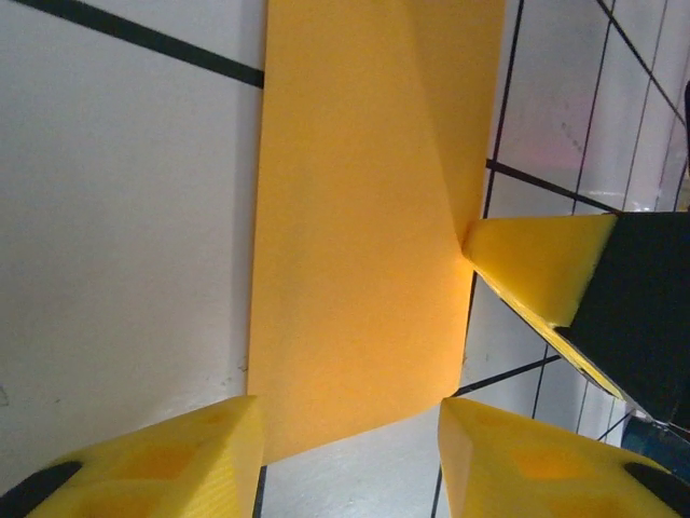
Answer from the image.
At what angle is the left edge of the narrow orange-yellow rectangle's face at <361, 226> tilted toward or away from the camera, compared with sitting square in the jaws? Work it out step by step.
Normal (right, down, forward): x=0.67, y=0.17, z=-0.72
Line between the fingertips: x=1.00, y=0.00, z=0.00
Result: 43 deg toward the camera
